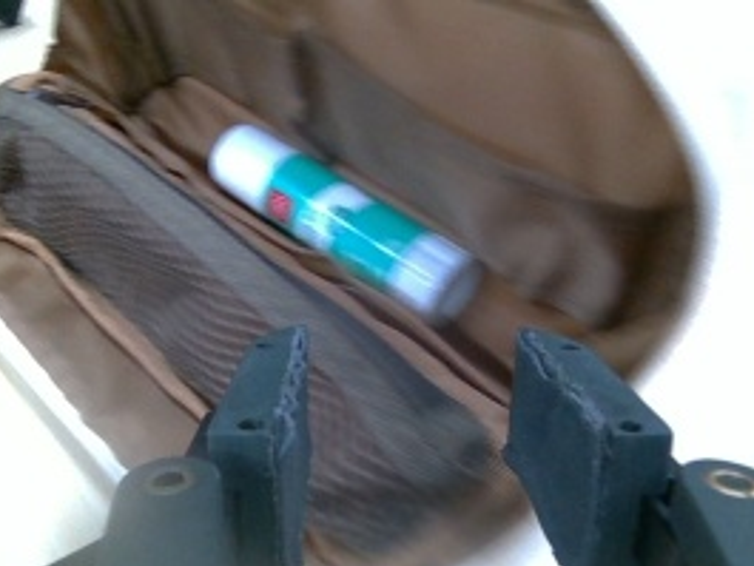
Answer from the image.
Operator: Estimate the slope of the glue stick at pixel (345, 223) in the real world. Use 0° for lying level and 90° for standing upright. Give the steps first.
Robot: Ends: right (468, 301); left (216, 141)
Axis, left to right (right, down, forward): x=0.73, y=0.49, z=-0.47
Up: x=-0.08, y=-0.57, z=-0.81
Result: 3°.
